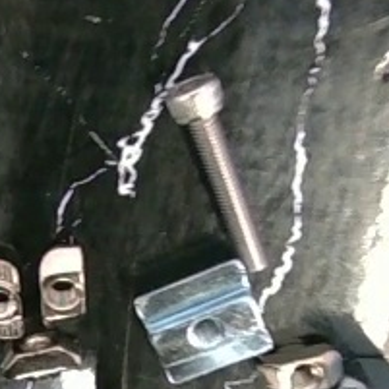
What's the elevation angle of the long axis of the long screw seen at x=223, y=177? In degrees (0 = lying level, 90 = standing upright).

3 degrees

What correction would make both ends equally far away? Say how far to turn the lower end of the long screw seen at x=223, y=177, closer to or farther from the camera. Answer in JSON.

{"turn": "closer", "degrees": 24}

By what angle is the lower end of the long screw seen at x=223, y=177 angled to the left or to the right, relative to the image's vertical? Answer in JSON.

{"direction": "right", "degrees": 20}

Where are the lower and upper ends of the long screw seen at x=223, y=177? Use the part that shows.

x=257, y=273 and x=187, y=80

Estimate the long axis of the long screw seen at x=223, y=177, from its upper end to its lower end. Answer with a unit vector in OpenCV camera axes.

(0.34, 0.85, 0.40)

